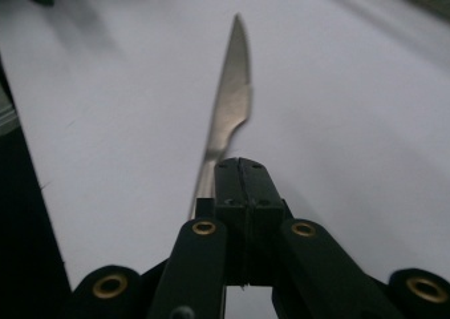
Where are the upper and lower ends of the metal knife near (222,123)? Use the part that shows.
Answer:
(251,18) and (197,220)
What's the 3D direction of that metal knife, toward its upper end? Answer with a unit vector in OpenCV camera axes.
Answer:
[0.22, -0.87, 0.43]
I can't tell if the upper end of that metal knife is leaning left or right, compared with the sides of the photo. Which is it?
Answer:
Right
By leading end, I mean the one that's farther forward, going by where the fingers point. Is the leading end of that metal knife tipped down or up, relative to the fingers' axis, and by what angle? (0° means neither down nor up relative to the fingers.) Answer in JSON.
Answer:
{"direction": "up", "degrees": 47}
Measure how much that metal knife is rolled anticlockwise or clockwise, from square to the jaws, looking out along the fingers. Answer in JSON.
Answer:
{"direction": "clockwise", "degrees": 19}
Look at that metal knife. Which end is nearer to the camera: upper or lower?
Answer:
Lower
